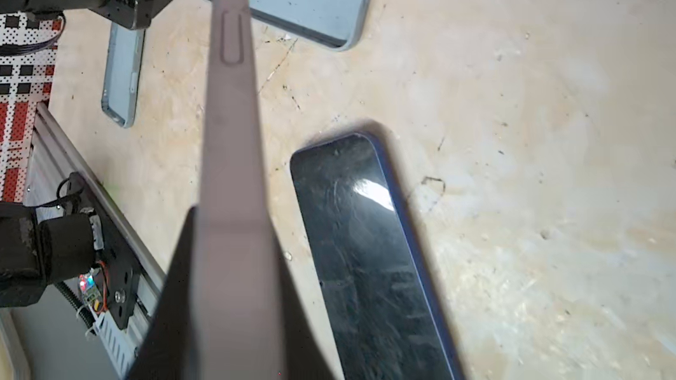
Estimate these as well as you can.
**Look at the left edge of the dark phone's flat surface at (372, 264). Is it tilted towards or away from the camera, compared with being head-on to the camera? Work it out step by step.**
Normal (right, down, forward): x=-0.60, y=0.20, z=-0.77
Result: Away.

